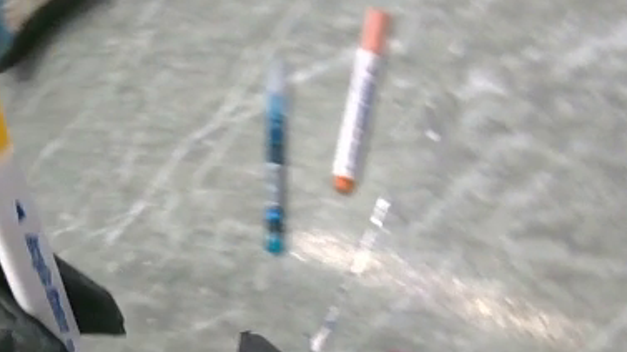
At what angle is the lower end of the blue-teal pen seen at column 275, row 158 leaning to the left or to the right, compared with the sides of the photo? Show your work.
Ends: lower column 275, row 253; upper column 276, row 60
Result: 0 degrees.
